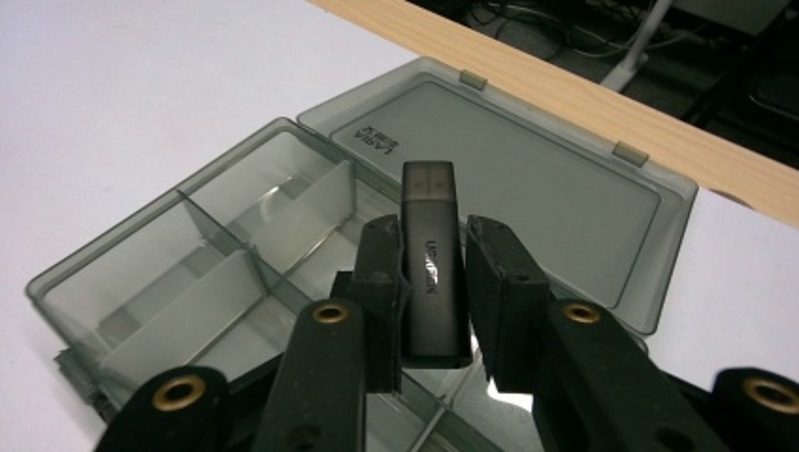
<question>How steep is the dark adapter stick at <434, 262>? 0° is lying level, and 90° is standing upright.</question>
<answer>13 deg</answer>
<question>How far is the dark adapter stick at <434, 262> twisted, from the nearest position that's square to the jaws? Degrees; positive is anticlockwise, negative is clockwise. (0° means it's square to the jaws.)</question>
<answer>1</answer>
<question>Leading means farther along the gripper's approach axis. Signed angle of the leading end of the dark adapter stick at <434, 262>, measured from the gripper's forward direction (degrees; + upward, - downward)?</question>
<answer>50</answer>
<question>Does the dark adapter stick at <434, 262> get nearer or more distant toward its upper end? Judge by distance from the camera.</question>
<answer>more distant</answer>
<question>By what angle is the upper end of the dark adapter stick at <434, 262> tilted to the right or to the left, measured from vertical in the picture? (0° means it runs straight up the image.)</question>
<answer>left by 2 deg</answer>
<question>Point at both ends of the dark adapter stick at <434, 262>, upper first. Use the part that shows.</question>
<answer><430, 161> and <438, 368></answer>
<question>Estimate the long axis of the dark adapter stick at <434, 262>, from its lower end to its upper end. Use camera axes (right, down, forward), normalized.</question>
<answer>(-0.01, -0.92, 0.38)</answer>
